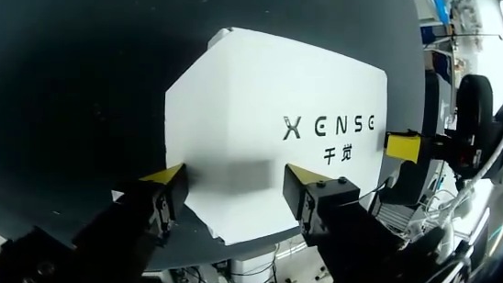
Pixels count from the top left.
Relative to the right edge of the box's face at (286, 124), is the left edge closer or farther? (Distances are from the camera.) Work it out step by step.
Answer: Normal (right, down, forward): [0.45, 0.25, -0.86]
Result: closer
